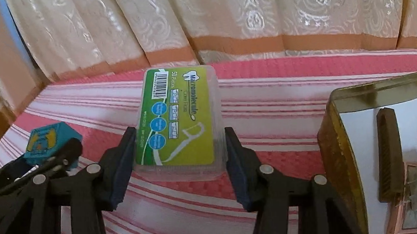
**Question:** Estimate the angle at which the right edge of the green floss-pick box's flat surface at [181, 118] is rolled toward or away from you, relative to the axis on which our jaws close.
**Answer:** toward by 5°

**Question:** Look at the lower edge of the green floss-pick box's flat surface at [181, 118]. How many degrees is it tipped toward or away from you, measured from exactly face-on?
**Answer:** toward by 27°

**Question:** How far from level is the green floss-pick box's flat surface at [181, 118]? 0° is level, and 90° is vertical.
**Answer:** 21°

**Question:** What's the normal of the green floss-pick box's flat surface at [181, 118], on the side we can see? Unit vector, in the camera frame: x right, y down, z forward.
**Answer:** [0.05, -0.46, -0.88]

